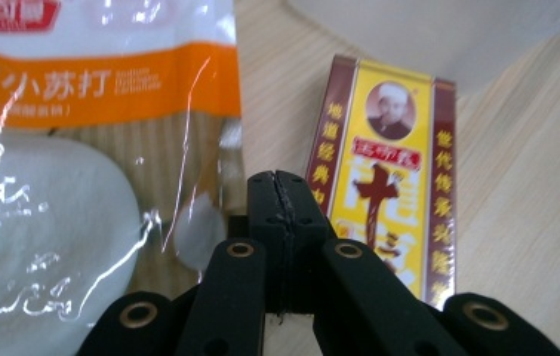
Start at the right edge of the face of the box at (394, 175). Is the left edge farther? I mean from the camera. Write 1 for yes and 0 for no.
0

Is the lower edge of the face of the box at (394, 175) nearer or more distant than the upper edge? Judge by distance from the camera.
nearer

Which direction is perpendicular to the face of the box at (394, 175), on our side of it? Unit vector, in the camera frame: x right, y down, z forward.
(0.12, -0.41, -0.90)

